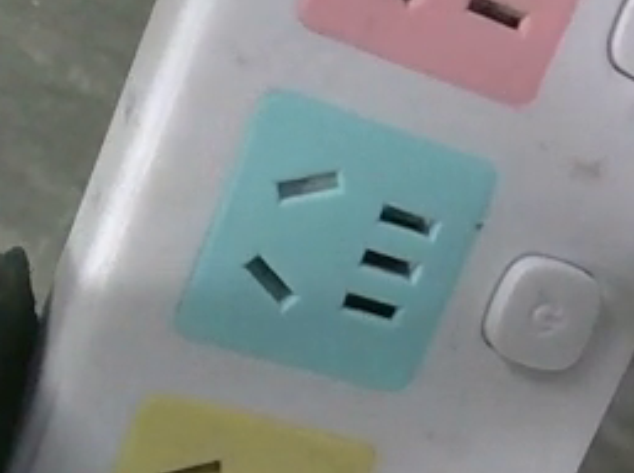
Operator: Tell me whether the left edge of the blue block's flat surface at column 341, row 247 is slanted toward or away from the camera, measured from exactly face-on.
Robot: toward
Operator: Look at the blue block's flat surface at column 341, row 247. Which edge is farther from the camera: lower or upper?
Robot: lower
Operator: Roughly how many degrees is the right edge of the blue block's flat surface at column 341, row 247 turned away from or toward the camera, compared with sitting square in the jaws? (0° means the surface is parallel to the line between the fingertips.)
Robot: away by 13°
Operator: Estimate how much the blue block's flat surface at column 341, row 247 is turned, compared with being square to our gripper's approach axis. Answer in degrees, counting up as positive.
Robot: 37
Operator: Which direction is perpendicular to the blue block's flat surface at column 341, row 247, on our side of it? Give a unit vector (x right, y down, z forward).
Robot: (0.16, 0.30, -0.94)
